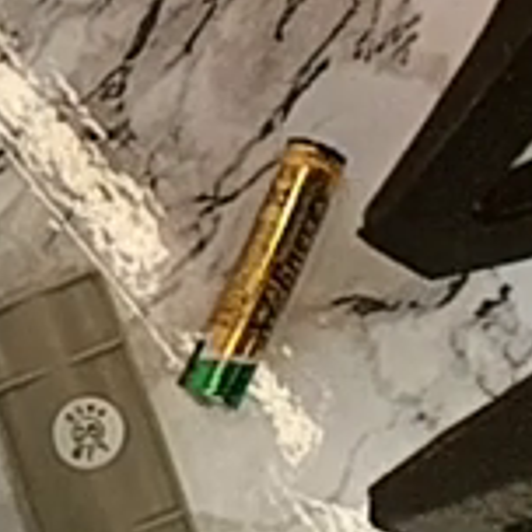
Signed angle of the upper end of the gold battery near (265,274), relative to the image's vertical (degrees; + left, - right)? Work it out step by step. Ends: upper (322,145); lower (203,401)
Result: -25
